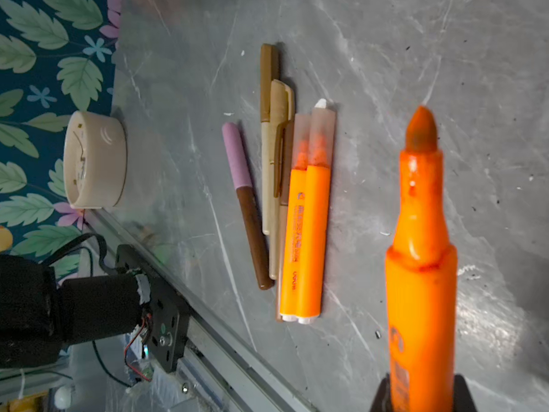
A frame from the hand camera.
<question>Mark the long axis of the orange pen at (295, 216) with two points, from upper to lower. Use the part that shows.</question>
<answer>(303, 113) and (287, 321)</answer>
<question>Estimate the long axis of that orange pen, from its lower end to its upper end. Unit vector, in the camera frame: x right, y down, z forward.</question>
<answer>x=0.08, y=-1.00, z=-0.02</answer>
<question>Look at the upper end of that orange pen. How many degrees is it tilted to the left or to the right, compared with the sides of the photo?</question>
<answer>4° right</answer>
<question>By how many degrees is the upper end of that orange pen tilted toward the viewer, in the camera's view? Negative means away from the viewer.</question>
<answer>3</answer>
